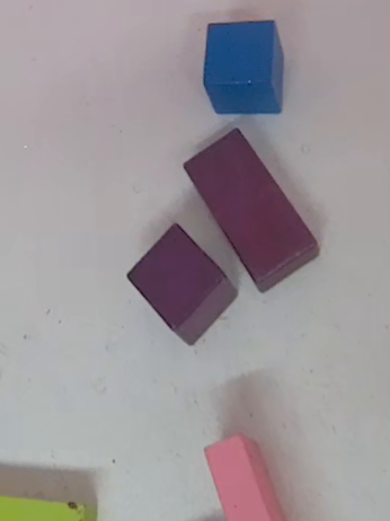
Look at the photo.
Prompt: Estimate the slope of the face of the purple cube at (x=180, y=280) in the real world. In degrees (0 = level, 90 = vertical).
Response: 4 degrees.

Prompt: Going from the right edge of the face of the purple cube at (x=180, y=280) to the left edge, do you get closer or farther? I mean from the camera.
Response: Farther.

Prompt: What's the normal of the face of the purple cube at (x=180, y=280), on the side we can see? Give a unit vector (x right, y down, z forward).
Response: (-0.20, -0.22, -0.96)

